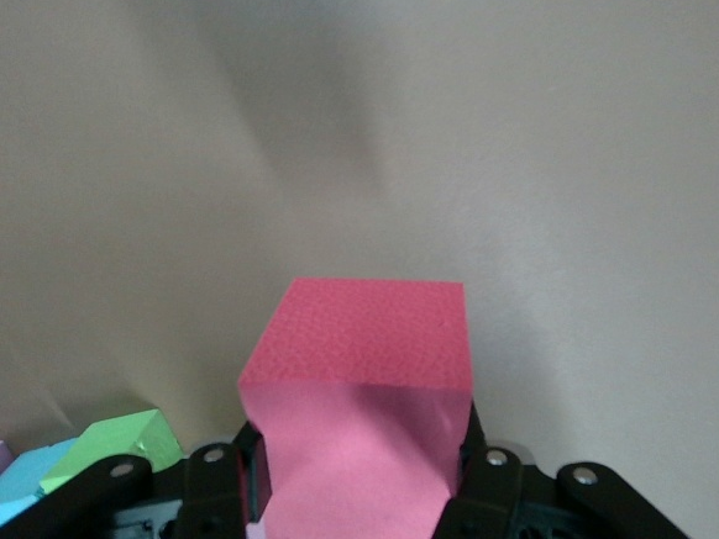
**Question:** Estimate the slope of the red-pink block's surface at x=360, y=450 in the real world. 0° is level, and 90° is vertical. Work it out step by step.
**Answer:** Normal (right, down, forward): [-0.17, 0.41, -0.90]
Up: [-0.09, 0.38, -0.92]
Result: 5 degrees

